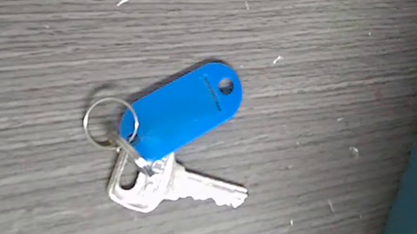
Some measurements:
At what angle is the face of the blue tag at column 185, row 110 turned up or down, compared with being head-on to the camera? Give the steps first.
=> Normal (right, down, forward): (0.31, -0.04, -0.95)
Result: 3° up
